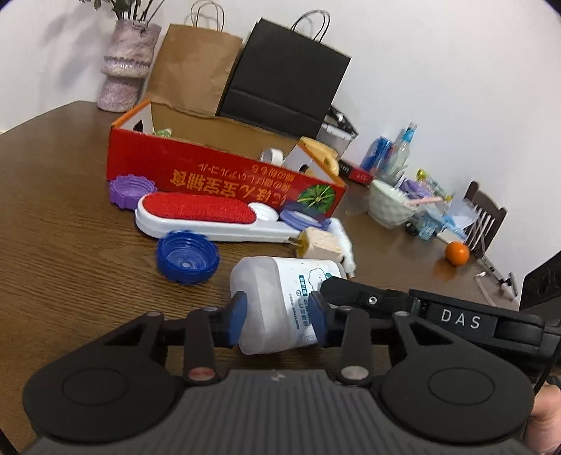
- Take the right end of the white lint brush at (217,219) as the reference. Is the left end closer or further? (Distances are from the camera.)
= Closer
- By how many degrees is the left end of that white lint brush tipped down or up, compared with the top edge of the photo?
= 8 degrees up
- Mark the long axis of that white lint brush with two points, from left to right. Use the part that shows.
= (135,208) and (299,230)
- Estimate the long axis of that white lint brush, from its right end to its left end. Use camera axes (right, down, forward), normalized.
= x=-0.78, y=-0.11, z=-0.62
